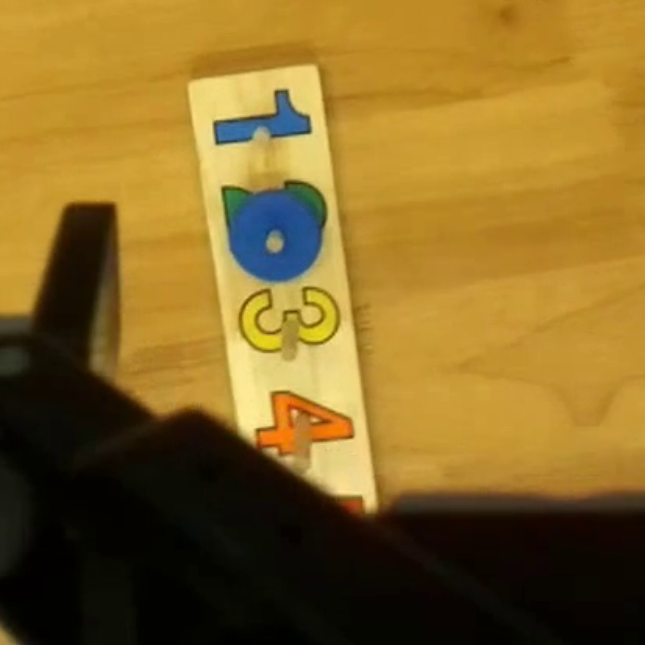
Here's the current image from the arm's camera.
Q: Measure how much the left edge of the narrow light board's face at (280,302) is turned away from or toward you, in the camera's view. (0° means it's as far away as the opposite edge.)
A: 3 degrees away from me
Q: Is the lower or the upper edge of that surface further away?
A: the lower edge
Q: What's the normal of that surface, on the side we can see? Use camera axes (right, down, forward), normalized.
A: (-0.01, 0.31, -0.95)
